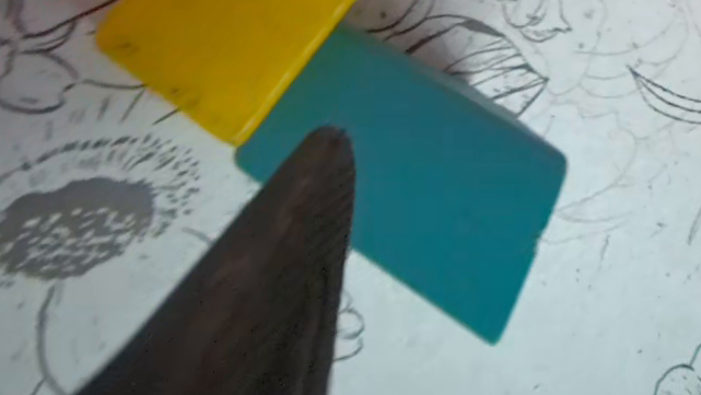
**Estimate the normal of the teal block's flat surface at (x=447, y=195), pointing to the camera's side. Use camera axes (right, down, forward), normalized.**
[-0.40, 0.01, -0.92]

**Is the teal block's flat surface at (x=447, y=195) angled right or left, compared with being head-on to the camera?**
left

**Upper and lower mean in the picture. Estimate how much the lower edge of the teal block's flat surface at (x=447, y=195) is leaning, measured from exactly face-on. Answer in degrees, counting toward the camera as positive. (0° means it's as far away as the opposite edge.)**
-2

